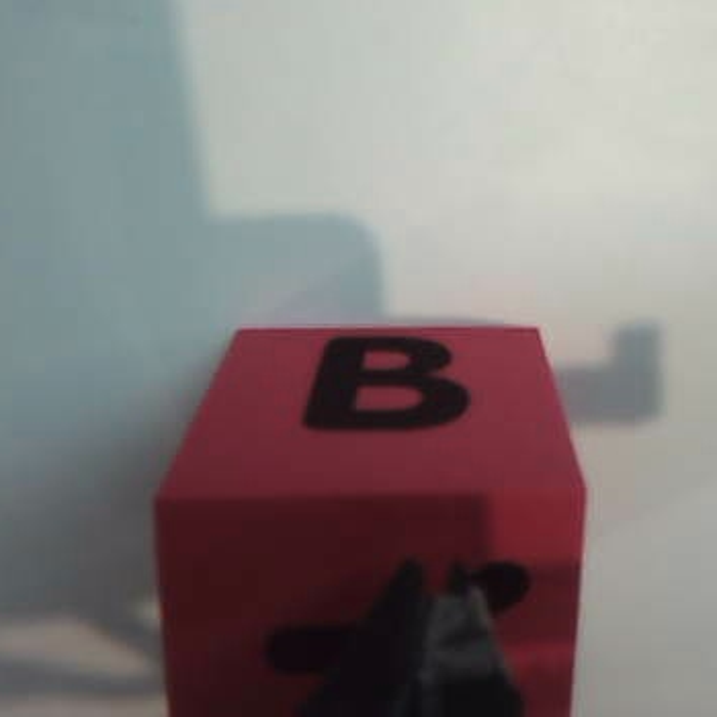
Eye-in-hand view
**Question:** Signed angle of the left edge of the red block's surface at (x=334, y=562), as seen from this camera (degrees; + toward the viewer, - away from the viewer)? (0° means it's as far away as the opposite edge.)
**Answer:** -5

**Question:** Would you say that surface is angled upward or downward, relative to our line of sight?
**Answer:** down

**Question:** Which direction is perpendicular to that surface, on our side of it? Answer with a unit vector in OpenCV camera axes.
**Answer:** (-0.06, 0.41, -0.91)

